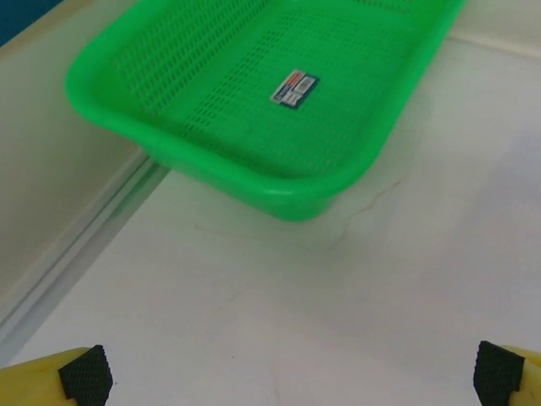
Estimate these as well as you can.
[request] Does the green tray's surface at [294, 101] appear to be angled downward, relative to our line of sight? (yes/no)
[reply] No.
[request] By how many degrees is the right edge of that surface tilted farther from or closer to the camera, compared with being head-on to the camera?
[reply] 6° closer.
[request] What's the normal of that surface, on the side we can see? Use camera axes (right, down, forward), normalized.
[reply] (-0.12, -0.54, -0.83)
